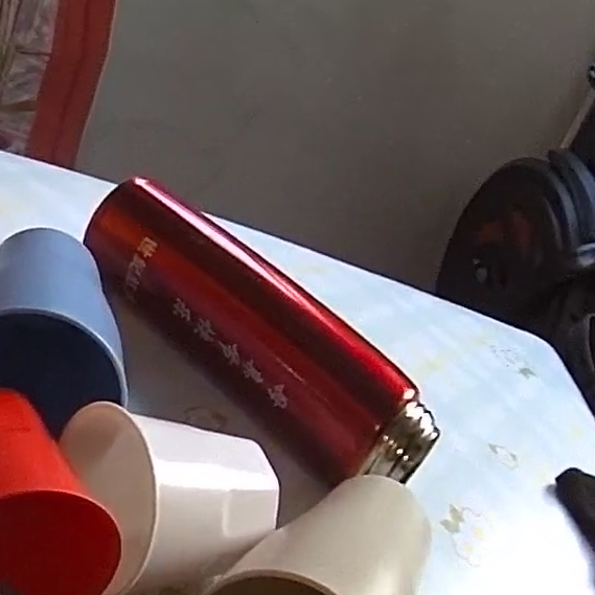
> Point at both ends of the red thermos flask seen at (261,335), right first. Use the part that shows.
(414,472) and (96,211)
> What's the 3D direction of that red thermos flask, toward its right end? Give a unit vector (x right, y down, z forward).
x=0.78, y=0.55, z=-0.31
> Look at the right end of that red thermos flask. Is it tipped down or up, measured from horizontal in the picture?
Down.
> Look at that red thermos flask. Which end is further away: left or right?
The left end.
